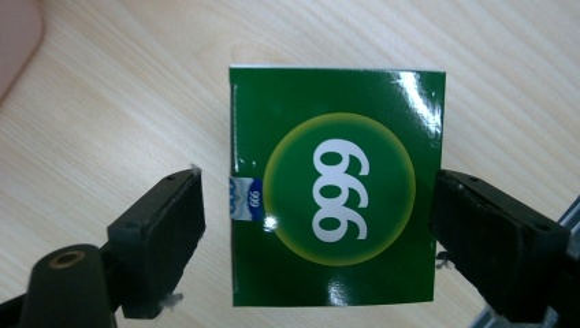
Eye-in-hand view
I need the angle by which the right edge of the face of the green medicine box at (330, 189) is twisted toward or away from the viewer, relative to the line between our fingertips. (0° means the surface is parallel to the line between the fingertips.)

Away by 2°.

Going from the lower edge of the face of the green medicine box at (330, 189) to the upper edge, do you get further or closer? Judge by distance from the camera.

Closer.

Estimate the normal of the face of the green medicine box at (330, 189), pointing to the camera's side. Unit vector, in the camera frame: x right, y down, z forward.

x=0.03, y=0.10, z=-0.99

